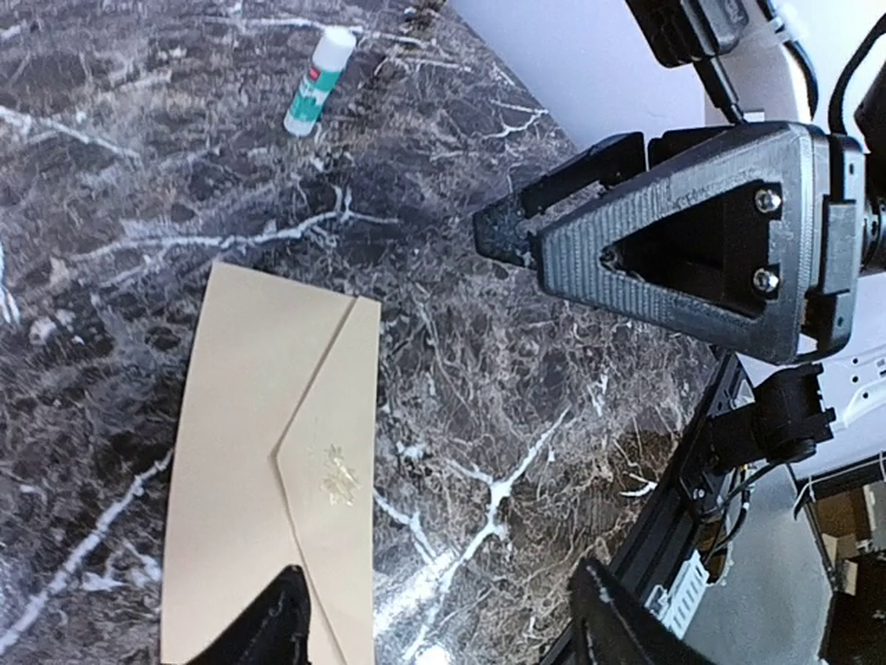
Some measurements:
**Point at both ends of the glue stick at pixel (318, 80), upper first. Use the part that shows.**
(344, 26) and (294, 135)

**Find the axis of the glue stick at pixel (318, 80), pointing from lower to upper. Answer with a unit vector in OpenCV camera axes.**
x=0.51, y=-0.42, z=-0.75

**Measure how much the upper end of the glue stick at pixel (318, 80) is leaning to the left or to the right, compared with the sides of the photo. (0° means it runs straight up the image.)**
25 deg right

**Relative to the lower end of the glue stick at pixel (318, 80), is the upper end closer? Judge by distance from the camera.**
Yes

